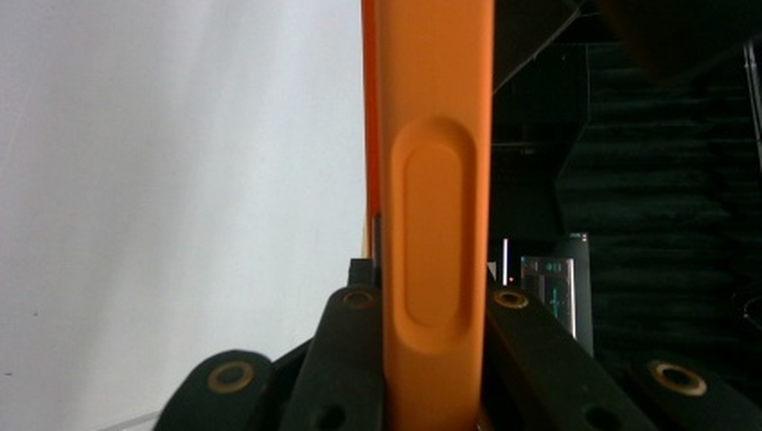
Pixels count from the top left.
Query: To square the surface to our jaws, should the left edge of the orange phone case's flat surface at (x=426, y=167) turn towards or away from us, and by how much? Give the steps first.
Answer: Normal (right, down, forward): [-0.01, 0.30, -0.95]
Line between the fingertips: [1.00, 0.01, 0.01]
Result: Turn it towards us by 1°
